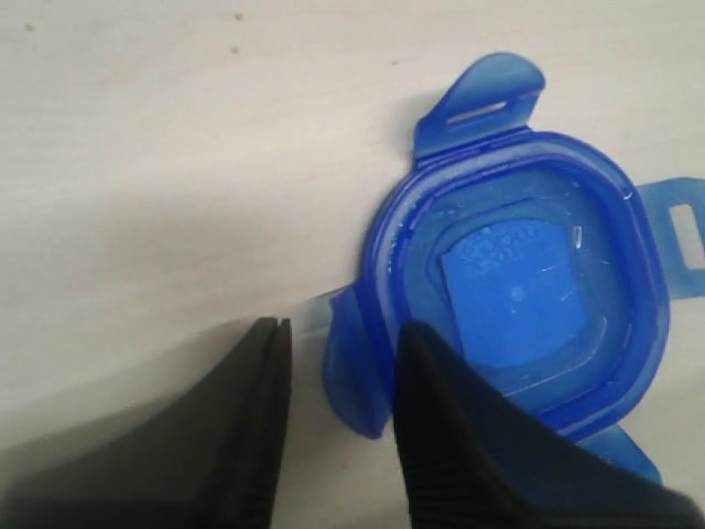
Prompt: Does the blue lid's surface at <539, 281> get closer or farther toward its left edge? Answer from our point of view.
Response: Closer

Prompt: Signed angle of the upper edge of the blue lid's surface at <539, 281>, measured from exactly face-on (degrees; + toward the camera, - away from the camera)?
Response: 3

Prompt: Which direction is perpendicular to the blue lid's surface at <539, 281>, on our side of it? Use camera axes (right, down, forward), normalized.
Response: (0.22, 0.02, -0.98)

